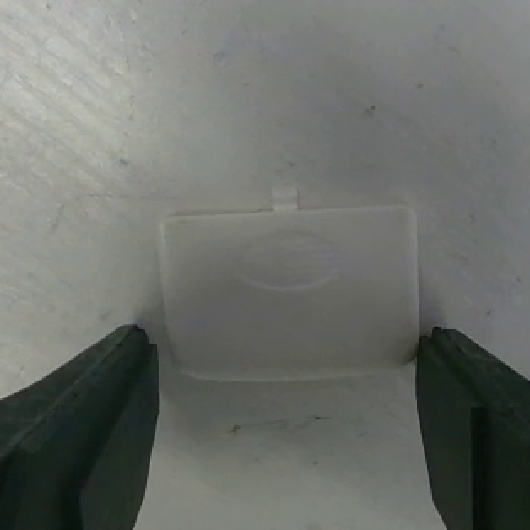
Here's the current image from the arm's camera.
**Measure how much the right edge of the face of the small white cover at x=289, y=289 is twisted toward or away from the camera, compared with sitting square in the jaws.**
toward the camera by 2°

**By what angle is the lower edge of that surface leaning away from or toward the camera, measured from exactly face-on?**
away from the camera by 24°

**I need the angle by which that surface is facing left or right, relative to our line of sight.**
left by 2°

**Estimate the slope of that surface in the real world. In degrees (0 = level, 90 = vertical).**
2°

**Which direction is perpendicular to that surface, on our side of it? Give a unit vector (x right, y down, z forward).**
[-0.07, 0.37, -0.93]

